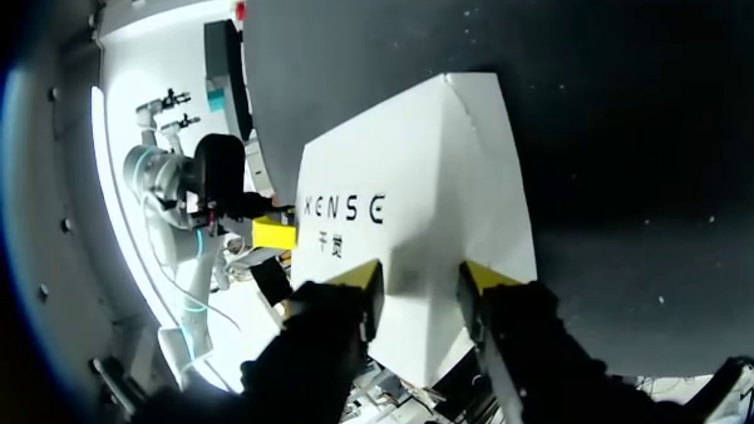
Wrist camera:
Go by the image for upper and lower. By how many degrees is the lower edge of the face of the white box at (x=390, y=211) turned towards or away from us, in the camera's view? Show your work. Normal (right, down, forward): [-0.81, -0.08, -0.58]
Result: 7° towards us
